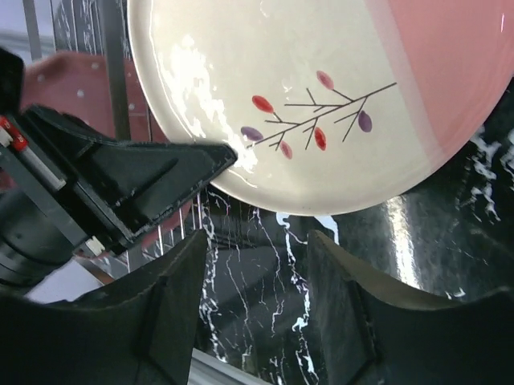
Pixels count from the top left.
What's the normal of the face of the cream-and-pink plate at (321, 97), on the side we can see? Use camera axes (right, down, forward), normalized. x=-0.25, y=0.34, z=-0.91
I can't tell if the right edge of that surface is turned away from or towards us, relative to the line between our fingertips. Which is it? Towards.
